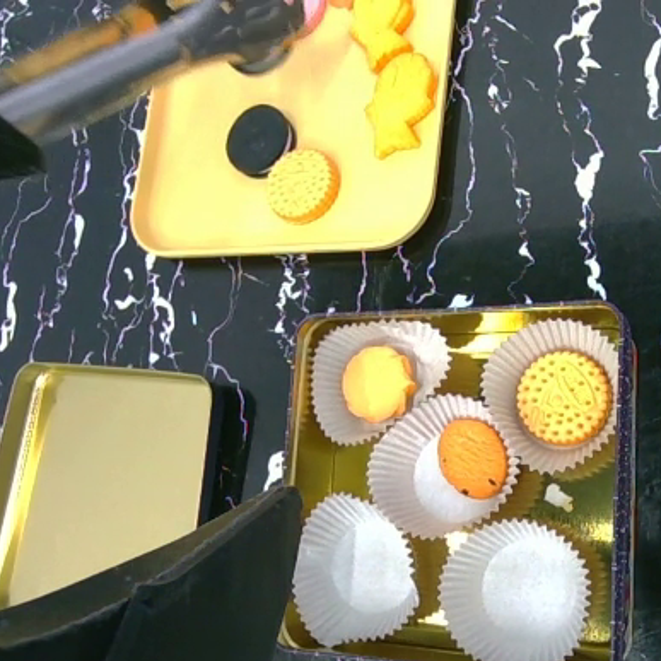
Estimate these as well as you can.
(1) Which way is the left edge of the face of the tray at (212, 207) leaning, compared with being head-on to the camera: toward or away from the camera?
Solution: away
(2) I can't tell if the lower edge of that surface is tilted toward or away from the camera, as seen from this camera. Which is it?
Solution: toward
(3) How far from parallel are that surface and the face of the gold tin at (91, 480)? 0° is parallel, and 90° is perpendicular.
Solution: 1 deg
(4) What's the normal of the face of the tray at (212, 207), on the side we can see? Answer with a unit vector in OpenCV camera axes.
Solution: x=-0.50, y=-0.26, z=-0.83
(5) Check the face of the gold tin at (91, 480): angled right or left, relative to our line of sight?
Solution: left
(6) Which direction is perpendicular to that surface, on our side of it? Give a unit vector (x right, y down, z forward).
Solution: x=-0.51, y=-0.26, z=-0.82
